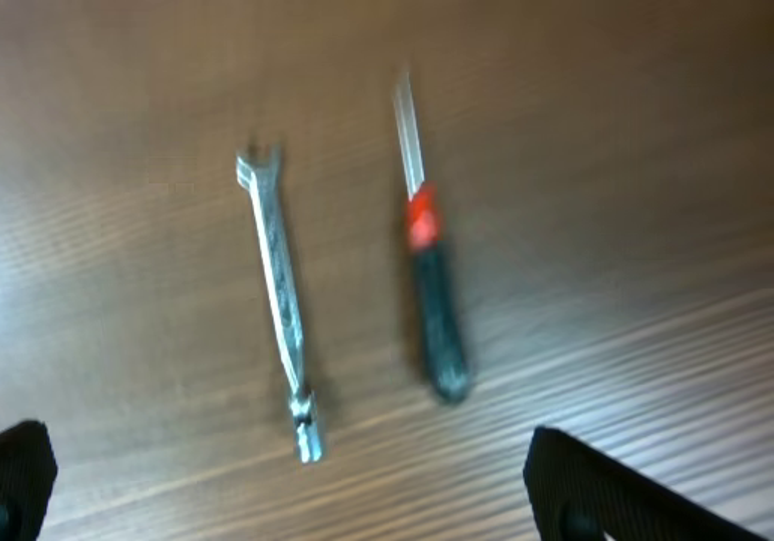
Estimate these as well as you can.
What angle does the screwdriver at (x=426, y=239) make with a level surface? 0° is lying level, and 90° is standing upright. 6 deg
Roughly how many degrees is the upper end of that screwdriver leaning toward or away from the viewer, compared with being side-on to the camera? toward by 4 deg
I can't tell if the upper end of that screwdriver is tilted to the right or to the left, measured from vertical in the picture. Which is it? left
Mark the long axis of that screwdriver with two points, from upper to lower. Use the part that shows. (x=400, y=74) and (x=451, y=403)
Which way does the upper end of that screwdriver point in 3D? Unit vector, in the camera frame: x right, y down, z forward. [-0.16, -0.98, -0.11]
